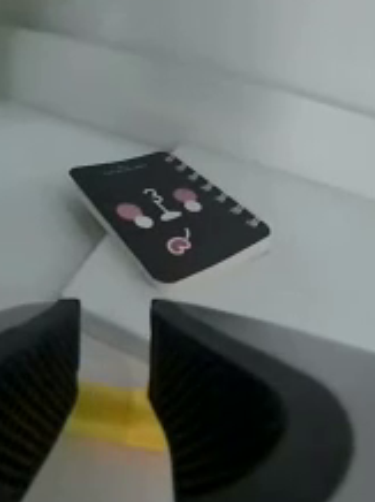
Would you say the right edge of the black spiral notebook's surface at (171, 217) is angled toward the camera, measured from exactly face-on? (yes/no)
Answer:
No
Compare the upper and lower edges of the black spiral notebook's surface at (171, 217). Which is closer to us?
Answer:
Lower
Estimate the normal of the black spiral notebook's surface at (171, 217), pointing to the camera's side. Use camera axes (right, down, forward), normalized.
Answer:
[0.21, -0.71, -0.67]
